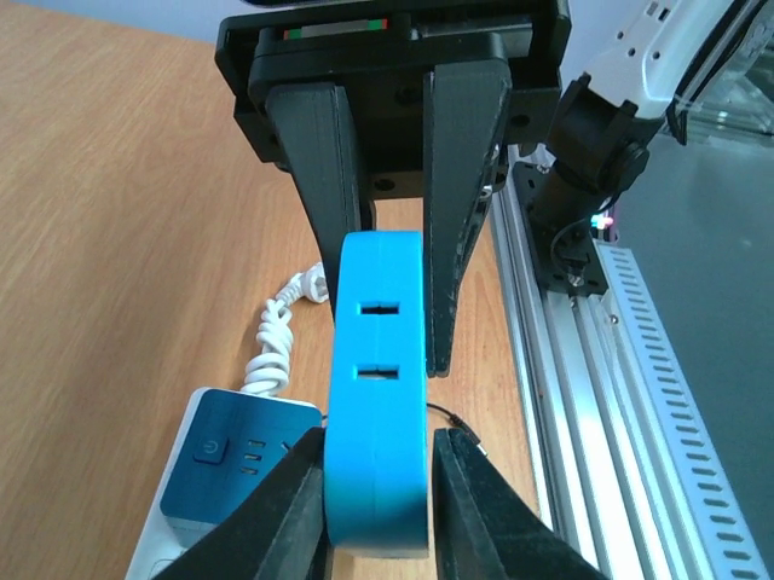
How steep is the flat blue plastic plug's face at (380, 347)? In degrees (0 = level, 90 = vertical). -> 15 degrees
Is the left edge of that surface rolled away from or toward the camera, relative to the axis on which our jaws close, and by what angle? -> 2 degrees away from the camera
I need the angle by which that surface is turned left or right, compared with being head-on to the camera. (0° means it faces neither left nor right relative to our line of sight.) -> 3 degrees left
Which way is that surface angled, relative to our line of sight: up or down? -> up
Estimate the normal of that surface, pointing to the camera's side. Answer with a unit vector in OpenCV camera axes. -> x=-0.03, y=-0.54, z=-0.84
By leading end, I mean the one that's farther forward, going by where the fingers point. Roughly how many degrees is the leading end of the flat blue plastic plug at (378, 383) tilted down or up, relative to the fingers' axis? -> 33 degrees up
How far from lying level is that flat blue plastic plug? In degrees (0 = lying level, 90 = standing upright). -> 10 degrees
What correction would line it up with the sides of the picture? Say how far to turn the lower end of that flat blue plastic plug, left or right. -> turn it 1 degree right
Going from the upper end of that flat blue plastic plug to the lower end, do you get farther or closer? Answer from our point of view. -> closer
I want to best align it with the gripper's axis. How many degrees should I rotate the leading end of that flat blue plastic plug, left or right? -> 0 degrees
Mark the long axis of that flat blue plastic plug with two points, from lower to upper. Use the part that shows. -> (374, 556) and (382, 230)
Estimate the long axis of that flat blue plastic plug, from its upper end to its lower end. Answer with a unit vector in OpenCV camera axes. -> x=-0.01, y=0.86, z=-0.51
